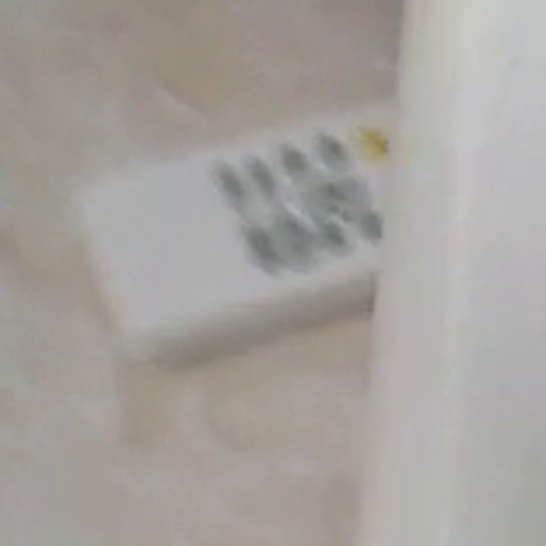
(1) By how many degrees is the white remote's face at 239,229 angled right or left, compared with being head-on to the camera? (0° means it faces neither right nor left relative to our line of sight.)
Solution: Left by 4°
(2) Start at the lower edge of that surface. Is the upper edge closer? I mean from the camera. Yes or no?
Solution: No
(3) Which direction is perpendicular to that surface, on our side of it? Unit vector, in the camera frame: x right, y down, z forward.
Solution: [-0.04, -0.63, -0.78]
